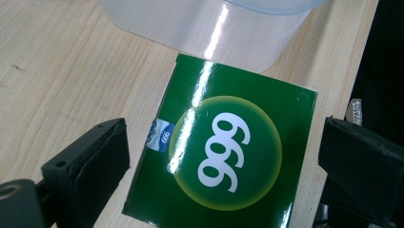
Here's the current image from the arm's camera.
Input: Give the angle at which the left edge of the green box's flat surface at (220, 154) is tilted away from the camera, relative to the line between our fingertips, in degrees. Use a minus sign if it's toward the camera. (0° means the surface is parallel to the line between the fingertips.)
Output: 2
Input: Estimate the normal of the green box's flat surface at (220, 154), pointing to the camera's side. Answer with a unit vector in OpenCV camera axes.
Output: x=-0.03, y=-0.18, z=-0.98
